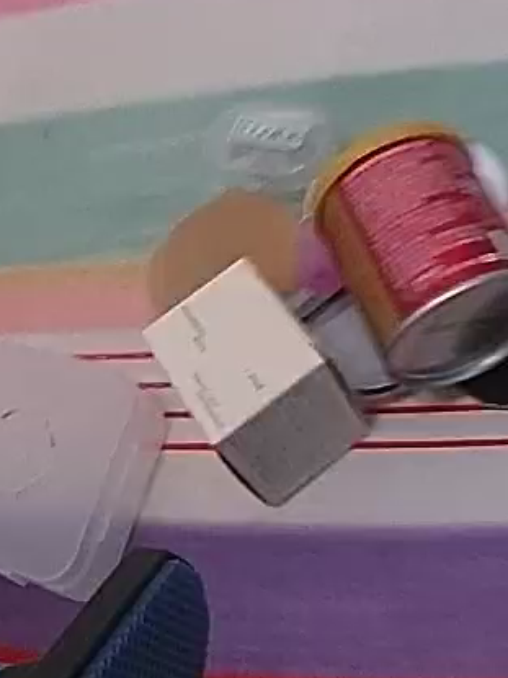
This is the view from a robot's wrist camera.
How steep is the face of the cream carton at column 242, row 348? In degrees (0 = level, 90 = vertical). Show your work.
Normal (right, down, forward): x=-0.36, y=-0.48, z=-0.80
Up: x=-0.38, y=-0.47, z=-0.80
Result: 1°

